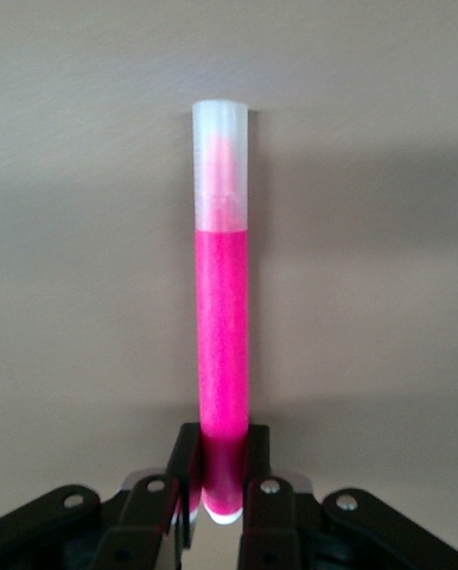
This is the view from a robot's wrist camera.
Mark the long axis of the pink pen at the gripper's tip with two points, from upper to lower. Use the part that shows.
x=220, y=100 and x=224, y=523
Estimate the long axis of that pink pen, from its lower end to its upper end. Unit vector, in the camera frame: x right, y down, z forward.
x=-0.01, y=-0.99, z=-0.15
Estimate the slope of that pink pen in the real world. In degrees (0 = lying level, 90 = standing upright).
8 deg.
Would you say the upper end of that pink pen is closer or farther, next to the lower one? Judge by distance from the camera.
Closer.
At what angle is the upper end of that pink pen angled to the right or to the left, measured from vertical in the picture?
0 deg.
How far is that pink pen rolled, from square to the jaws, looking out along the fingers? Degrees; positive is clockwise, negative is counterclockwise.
1
